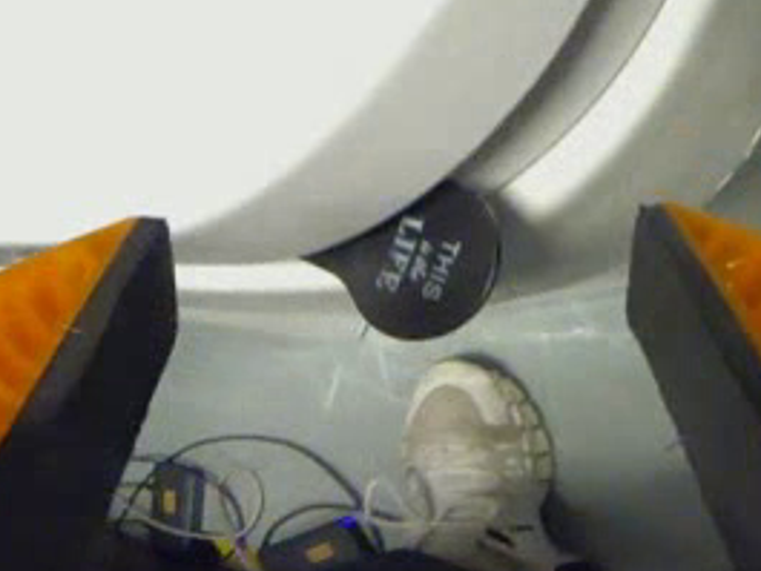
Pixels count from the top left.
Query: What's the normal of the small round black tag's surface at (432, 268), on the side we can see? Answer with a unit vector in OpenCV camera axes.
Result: x=-0.55, y=0.03, z=-0.84
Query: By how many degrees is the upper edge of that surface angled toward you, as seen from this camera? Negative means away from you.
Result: 1
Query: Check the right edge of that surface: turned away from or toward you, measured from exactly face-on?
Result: toward me
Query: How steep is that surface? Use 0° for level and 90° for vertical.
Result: 9 degrees
